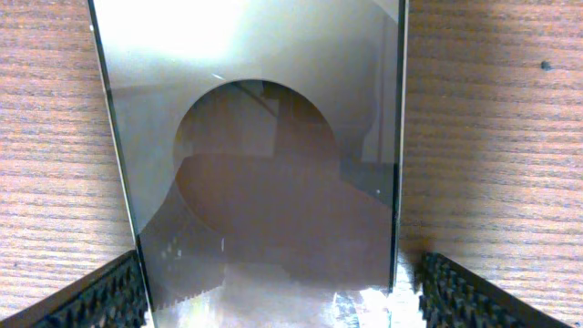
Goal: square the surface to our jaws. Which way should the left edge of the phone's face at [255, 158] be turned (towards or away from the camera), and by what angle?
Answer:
turn it towards the camera by 1 degree
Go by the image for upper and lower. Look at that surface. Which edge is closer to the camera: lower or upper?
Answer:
upper
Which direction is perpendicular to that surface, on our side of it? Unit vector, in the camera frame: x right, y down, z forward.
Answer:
x=-0.03, y=0.27, z=-0.96
